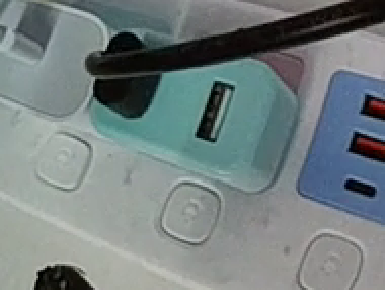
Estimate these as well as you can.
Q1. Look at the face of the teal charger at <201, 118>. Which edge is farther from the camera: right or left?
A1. left

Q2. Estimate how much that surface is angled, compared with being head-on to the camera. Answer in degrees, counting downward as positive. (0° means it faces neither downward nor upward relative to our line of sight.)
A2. -3

